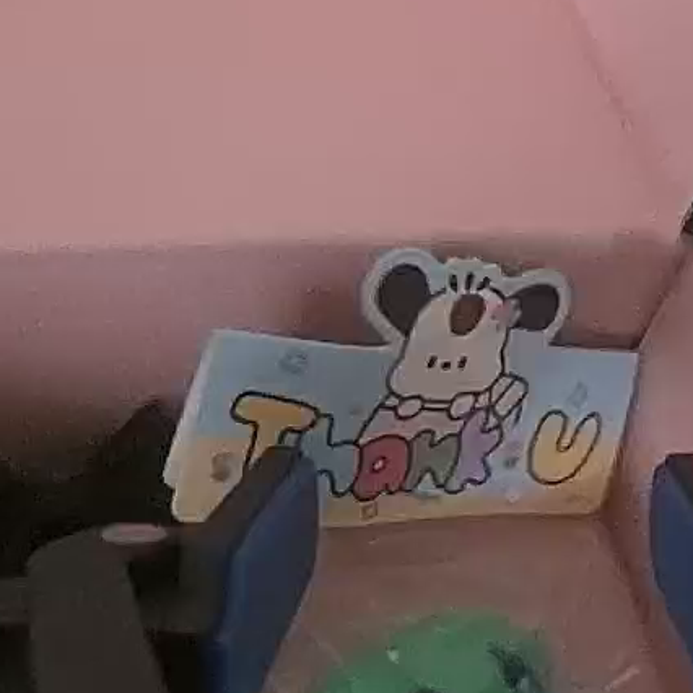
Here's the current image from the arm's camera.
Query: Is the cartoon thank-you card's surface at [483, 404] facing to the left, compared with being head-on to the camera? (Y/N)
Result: N
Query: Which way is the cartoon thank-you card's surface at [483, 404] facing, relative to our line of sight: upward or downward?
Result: Downward
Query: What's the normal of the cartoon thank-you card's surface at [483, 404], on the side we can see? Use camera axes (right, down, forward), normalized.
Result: [0.30, 0.48, -0.82]
